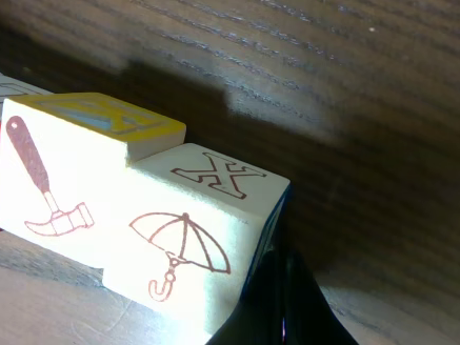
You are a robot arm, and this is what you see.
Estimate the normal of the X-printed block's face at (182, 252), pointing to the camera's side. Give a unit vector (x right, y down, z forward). (-0.31, 0.19, -0.93)
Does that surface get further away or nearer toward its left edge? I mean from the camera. Further away.
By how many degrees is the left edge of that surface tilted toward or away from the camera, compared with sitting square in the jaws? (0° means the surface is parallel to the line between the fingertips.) 10 deg away.
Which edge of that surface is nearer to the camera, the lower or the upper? Upper.
